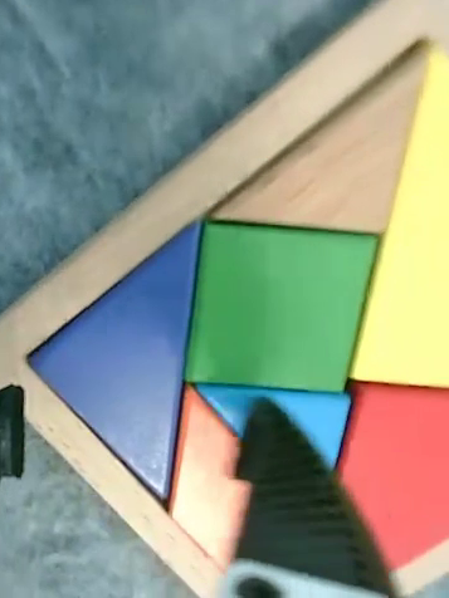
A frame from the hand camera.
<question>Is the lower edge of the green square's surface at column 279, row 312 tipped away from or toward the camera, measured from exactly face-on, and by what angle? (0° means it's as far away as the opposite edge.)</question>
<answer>Away by 18°.</answer>
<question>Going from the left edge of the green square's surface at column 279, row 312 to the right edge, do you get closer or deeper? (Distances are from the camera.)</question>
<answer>Deeper.</answer>
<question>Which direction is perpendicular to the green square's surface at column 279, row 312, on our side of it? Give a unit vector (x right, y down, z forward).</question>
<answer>x=0.23, y=0.27, z=-0.94</answer>
